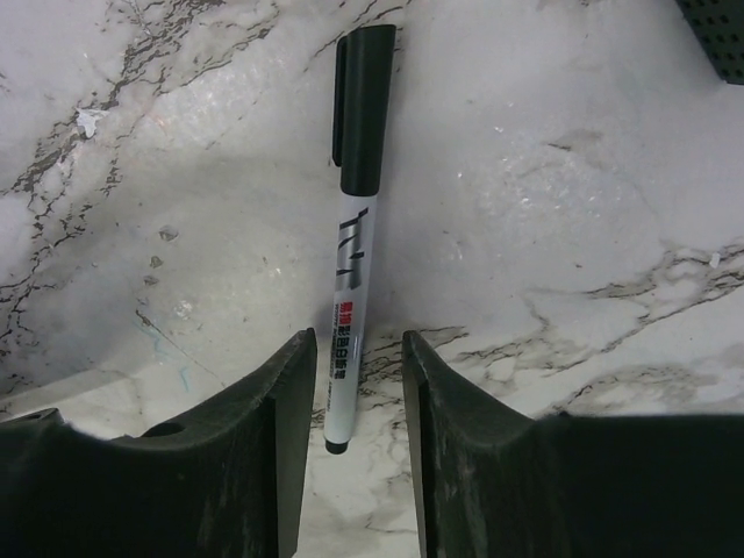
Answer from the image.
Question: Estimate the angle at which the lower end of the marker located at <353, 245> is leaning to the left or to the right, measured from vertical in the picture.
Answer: 3 degrees to the left

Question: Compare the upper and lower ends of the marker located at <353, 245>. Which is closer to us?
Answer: the upper end

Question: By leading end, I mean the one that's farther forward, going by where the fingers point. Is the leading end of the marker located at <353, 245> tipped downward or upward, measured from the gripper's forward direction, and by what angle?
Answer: 67 degrees upward

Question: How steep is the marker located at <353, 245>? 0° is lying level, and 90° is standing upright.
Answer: 0 degrees

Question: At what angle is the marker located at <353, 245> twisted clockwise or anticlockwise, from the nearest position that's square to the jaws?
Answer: 6 degrees clockwise

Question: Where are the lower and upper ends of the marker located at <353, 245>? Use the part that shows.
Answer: <341, 454> and <367, 23>

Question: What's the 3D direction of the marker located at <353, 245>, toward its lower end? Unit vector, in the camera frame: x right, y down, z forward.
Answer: [-0.07, 0.89, 0.44]

